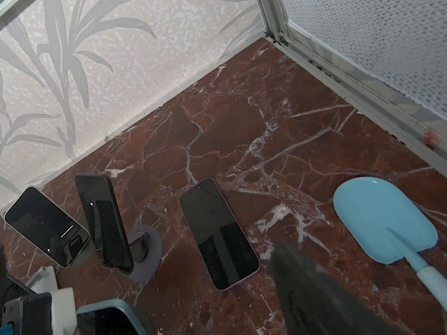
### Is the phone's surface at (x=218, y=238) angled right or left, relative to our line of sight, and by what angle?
left by 20 degrees

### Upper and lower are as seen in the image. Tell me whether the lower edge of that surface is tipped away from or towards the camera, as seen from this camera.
towards the camera

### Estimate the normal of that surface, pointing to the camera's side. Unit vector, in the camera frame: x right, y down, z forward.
x=-0.31, y=-0.43, z=-0.85

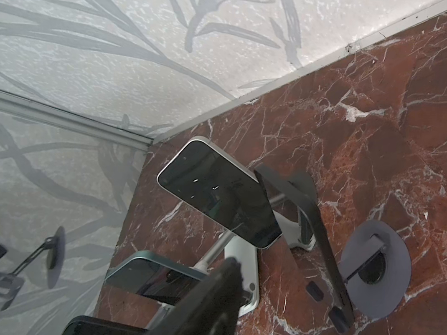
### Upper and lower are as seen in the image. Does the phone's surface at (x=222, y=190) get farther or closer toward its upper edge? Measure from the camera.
closer

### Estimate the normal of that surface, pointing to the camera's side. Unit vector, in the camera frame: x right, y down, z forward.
x=-0.24, y=0.54, z=-0.81

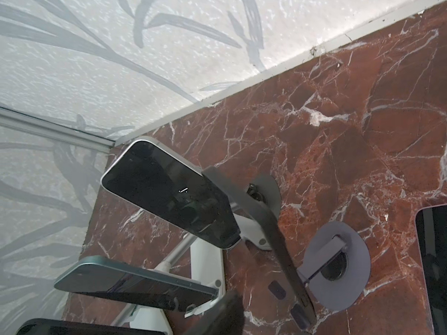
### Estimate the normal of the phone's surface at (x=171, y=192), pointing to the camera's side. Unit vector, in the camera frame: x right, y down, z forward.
x=-0.17, y=0.53, z=-0.83

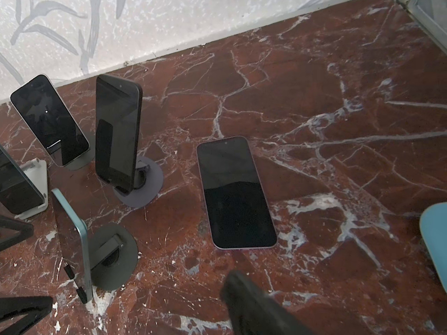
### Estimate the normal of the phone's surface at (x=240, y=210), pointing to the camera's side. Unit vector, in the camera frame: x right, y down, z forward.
x=-0.03, y=-0.44, z=-0.90

